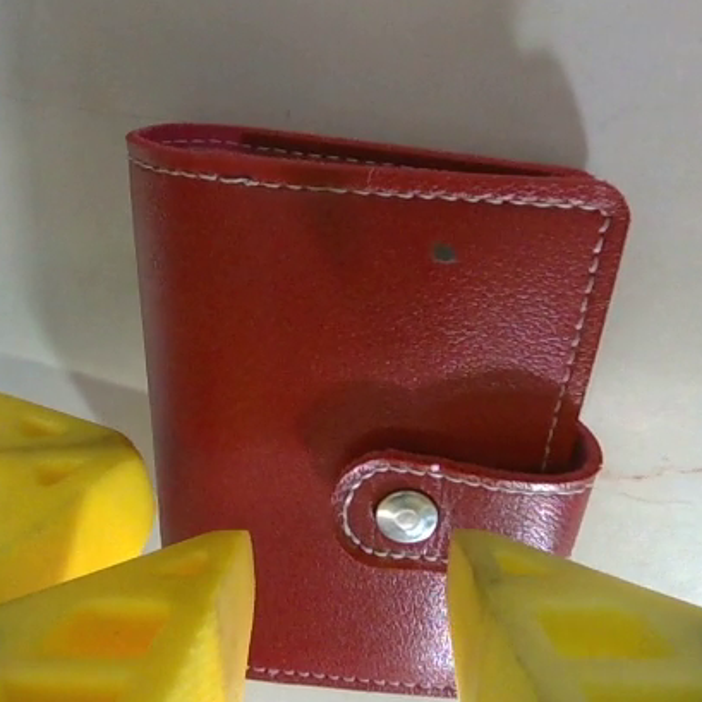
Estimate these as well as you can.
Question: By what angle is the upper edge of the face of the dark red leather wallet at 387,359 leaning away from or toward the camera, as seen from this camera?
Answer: 23° toward the camera

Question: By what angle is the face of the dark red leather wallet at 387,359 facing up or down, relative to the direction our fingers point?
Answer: 6° up

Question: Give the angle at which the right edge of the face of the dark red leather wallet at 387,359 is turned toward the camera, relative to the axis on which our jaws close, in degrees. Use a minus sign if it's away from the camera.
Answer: 5

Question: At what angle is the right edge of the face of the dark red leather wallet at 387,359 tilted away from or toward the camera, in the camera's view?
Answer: 2° toward the camera

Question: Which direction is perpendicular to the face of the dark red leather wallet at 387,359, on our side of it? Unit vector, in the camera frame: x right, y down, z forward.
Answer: [-0.08, 0.38, -0.92]

